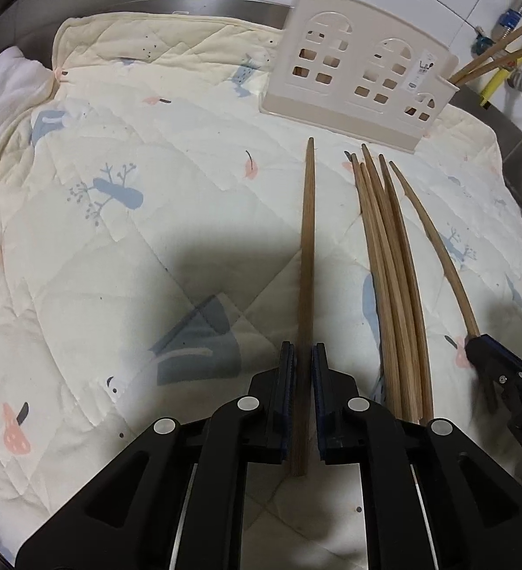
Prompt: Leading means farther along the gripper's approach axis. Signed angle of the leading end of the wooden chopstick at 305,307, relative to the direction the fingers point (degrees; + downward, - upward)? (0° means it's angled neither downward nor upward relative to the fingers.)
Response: -45

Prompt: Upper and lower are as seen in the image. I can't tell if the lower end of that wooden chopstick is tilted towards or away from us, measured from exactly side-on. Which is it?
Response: Towards.

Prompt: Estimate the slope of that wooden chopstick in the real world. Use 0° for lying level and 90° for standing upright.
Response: 1 deg.

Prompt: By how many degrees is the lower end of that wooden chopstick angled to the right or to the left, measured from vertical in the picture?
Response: Left by 2 deg.

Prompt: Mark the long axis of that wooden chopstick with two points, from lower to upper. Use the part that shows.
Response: 298,476 and 311,137

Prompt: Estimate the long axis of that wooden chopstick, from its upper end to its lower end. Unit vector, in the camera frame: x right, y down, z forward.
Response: x=-0.11, y=0.87, z=-0.47

